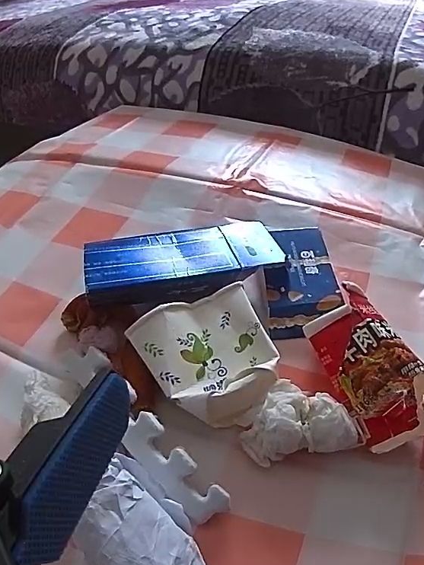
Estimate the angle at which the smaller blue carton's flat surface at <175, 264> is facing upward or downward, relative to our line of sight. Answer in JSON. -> {"direction": "up", "degrees": 51}
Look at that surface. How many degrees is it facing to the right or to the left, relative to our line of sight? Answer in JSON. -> {"direction": "right", "degrees": 5}
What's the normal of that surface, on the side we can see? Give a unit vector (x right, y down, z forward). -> (0.10, -0.76, -0.65)
